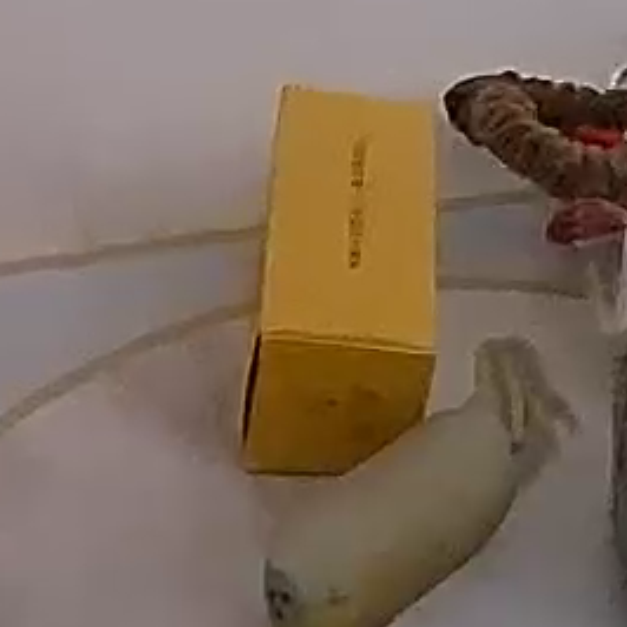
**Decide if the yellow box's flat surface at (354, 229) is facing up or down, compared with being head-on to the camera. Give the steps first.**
Normal (right, down, forward): (0.15, -0.71, -0.69)
Result: up

